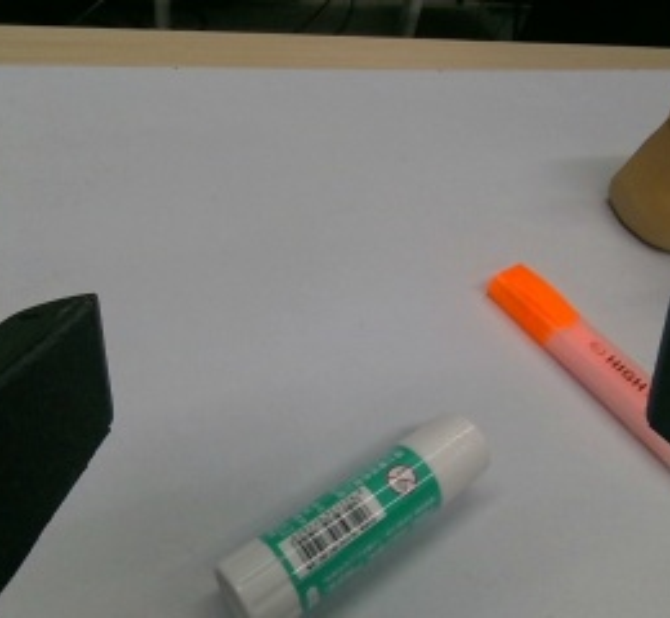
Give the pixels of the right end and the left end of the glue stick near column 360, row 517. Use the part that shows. column 482, row 434 and column 228, row 607
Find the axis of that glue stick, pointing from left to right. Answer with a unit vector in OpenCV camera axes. x=0.80, y=-0.34, z=0.49
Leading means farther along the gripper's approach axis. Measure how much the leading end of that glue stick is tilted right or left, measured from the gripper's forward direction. 54 degrees right.
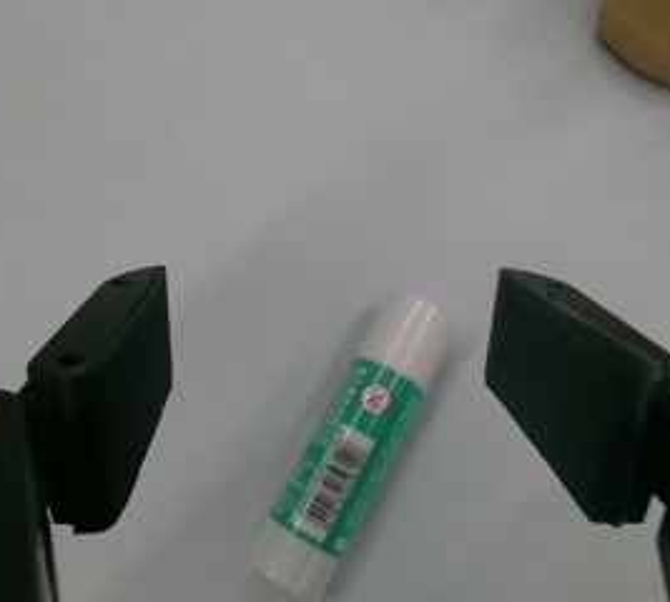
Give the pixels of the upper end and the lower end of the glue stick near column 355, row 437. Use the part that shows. column 426, row 301 and column 278, row 586
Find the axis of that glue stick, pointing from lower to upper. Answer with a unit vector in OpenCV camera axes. x=0.47, y=-0.84, z=0.28
